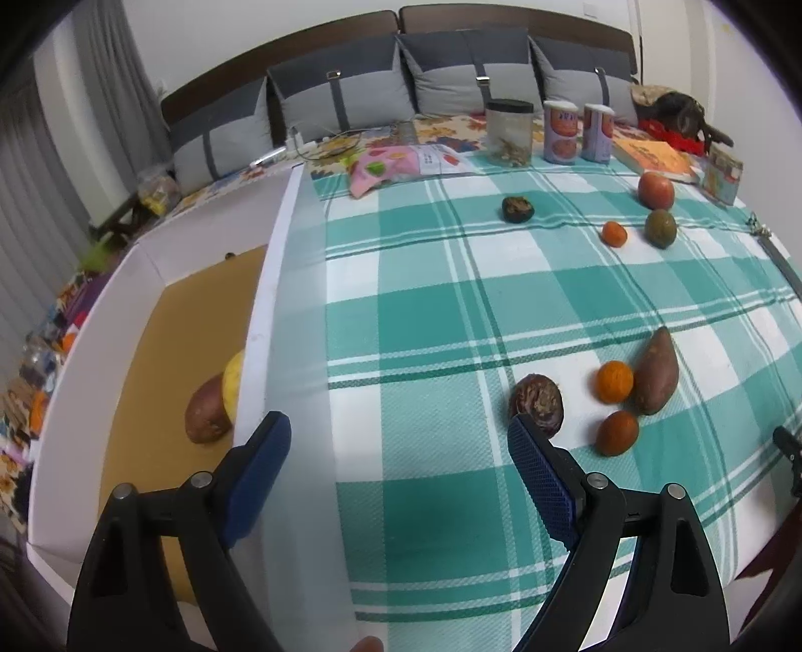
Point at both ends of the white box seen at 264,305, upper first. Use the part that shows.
300,165 and 247,448

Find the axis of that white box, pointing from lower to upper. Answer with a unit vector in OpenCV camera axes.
(-0.18, -0.73, 0.66)

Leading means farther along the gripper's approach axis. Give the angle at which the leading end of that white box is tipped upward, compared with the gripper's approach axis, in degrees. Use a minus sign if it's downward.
34

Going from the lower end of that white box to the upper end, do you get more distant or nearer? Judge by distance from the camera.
more distant

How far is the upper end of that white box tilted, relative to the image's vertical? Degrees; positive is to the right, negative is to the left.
11

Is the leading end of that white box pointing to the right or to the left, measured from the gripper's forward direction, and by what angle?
11° to the left

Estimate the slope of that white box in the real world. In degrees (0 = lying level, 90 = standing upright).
0°

